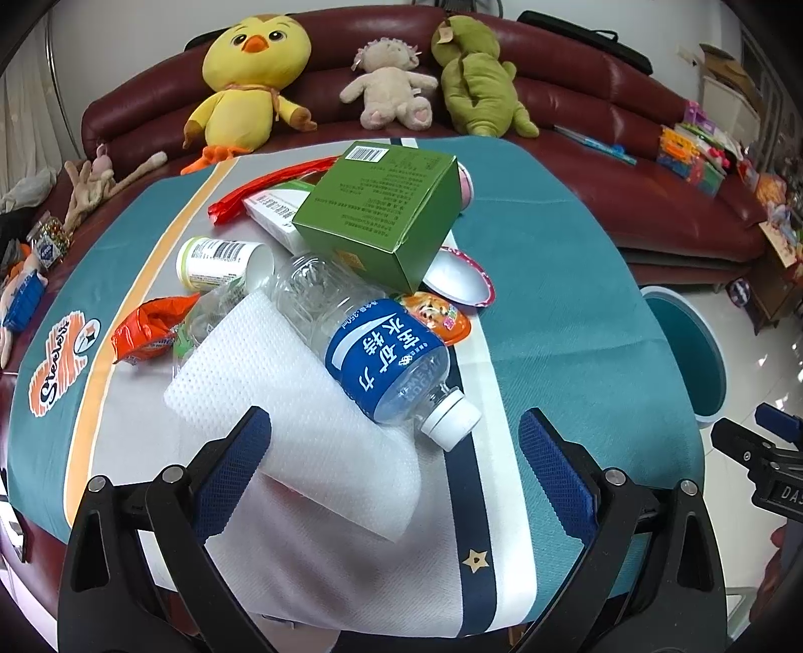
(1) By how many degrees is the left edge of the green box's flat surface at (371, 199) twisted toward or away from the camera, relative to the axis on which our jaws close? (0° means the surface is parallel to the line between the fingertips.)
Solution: Away by 16 degrees.
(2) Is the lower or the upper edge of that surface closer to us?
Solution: Lower.
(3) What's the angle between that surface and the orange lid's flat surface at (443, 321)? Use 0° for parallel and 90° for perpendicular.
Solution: 36 degrees.
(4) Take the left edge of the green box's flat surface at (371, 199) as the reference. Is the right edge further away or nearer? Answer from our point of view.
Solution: Nearer.
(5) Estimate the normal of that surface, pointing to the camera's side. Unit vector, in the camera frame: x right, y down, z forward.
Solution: (-0.23, -0.28, -0.93)
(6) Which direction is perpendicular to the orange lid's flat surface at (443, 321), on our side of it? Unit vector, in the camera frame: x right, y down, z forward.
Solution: (0.33, -0.51, -0.80)
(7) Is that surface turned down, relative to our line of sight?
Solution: No.
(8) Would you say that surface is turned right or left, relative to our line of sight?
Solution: Right.
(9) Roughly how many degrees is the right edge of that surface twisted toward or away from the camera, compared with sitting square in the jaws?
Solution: Away by 17 degrees.
